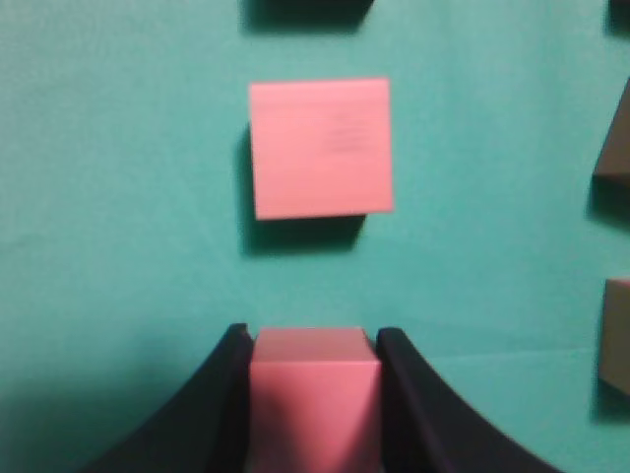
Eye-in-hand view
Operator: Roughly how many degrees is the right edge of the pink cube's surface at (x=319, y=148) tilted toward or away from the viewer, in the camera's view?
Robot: away from the viewer by 2 degrees
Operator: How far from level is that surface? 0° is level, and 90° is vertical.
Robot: 2 degrees
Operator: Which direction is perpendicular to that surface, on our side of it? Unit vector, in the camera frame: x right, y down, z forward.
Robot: x=0.03, y=0.13, z=-0.99
